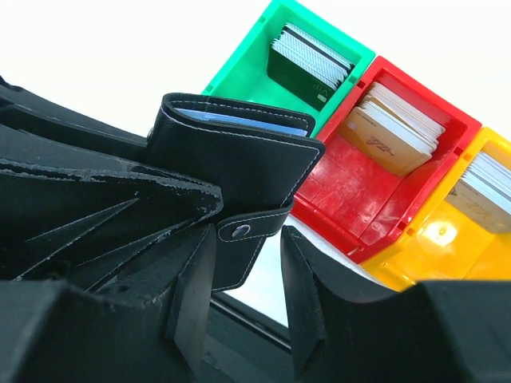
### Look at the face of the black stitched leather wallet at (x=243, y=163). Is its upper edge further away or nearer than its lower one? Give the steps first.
Normal (right, down, forward): (0.36, 0.68, -0.64)
Result: Nearer

